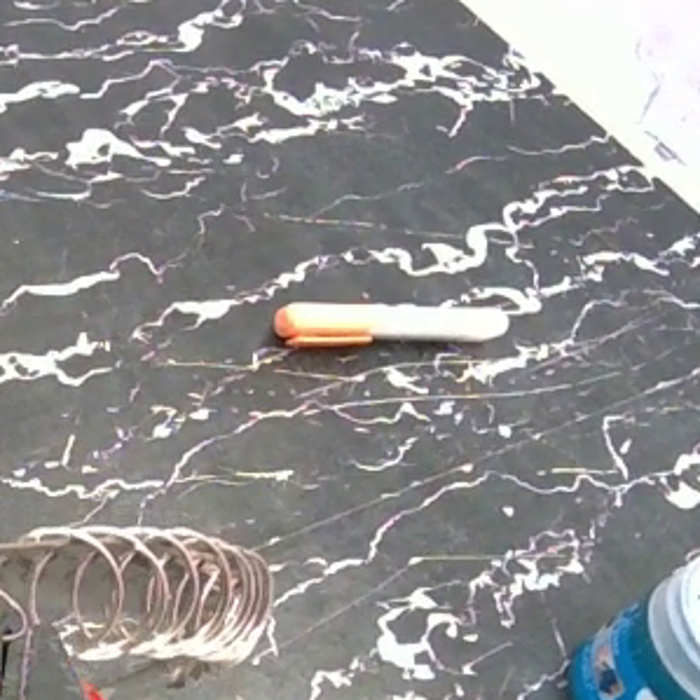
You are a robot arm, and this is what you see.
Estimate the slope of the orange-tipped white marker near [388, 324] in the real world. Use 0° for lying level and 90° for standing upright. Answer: 2 deg.
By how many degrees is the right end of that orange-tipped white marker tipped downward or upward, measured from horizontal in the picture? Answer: 0 deg.
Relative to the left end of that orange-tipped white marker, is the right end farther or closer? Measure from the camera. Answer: Farther.
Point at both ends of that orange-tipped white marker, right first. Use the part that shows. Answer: [509, 324] and [274, 324]
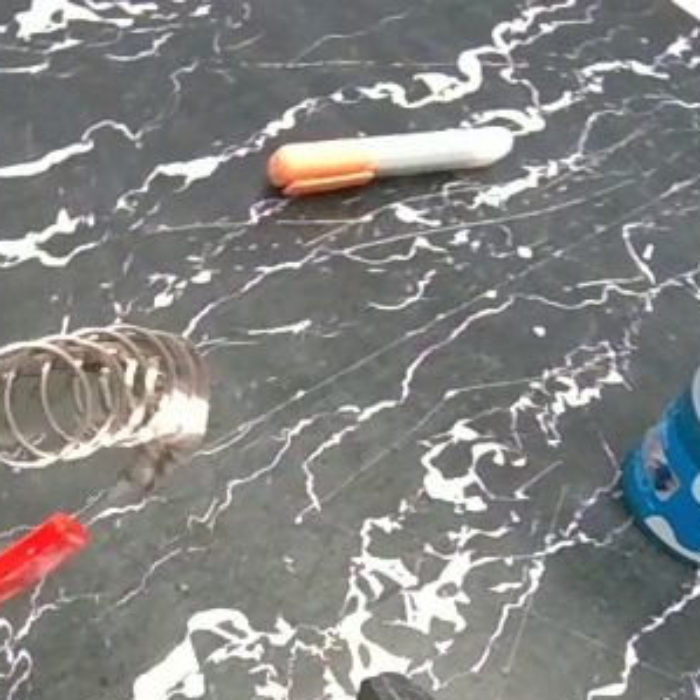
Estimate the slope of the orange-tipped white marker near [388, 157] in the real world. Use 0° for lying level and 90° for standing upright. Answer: 1 deg.
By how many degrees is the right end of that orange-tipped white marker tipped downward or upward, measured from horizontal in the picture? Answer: 7 deg up.
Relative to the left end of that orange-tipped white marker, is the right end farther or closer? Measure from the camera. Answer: Farther.
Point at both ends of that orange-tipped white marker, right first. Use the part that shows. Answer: [511, 142] and [269, 173]
